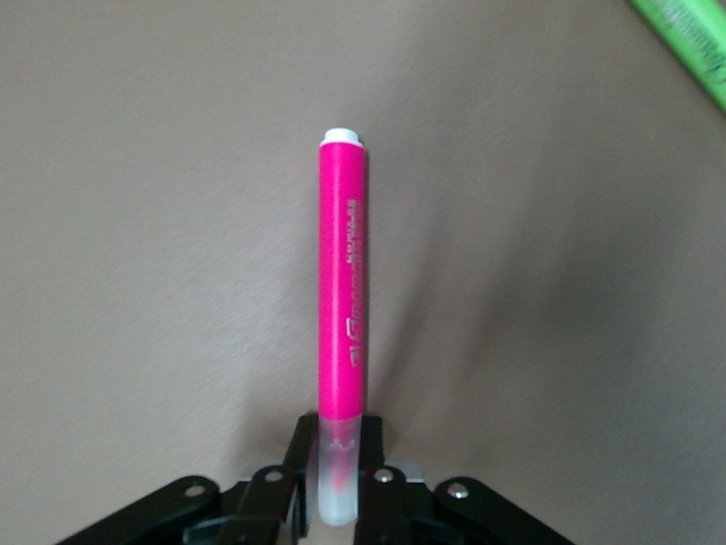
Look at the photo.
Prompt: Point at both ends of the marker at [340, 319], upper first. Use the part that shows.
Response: [343, 128] and [338, 525]

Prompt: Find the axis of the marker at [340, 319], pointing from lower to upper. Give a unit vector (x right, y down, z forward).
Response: x=0.02, y=-1.00, z=-0.04

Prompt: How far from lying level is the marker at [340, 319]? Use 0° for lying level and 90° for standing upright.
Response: 2 degrees

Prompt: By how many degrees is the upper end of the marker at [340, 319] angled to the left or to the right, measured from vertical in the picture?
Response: 1 degree right

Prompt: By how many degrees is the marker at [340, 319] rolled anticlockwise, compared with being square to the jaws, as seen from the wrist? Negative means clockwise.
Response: -2

